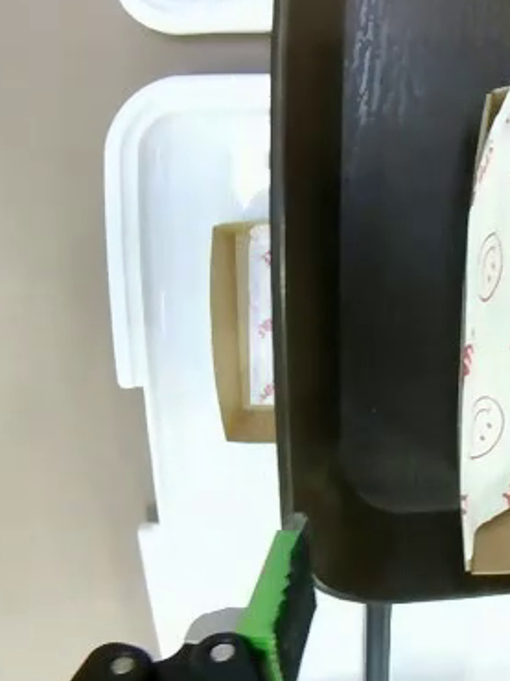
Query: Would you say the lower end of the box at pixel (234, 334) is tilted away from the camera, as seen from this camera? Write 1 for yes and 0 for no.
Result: 1
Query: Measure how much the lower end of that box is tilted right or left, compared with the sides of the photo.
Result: 5 degrees right.
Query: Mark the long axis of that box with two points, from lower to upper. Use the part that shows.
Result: (245, 444) and (227, 224)
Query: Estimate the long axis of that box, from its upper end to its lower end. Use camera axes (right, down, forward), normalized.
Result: [0.07, 0.95, 0.31]
